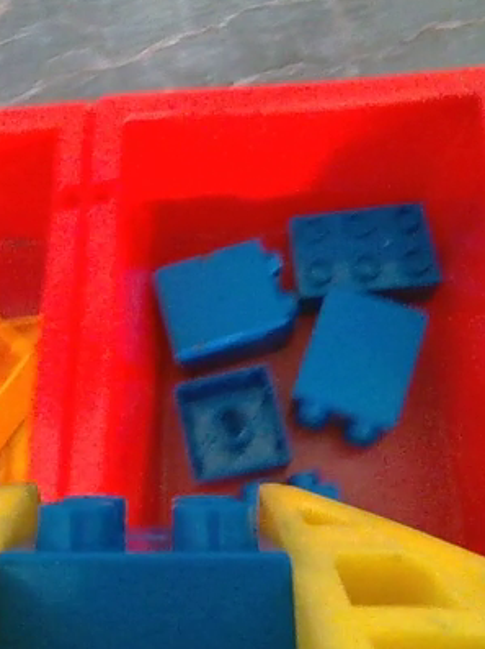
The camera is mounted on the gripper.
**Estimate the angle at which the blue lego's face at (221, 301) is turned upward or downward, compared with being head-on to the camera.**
16 degrees up

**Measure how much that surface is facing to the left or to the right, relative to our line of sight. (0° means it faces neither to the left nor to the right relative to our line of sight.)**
3 degrees left

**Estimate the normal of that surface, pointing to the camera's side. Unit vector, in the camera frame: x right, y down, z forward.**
x=-0.01, y=-0.25, z=-0.97

